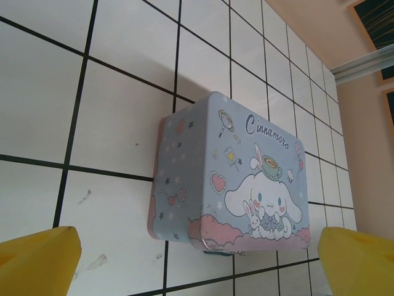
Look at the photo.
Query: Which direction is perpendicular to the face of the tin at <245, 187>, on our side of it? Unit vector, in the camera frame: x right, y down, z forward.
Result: [0.67, -0.18, -0.72]
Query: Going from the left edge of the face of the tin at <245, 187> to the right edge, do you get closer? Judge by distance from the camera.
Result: No
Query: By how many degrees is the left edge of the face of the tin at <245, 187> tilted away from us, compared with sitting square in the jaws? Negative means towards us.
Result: -42
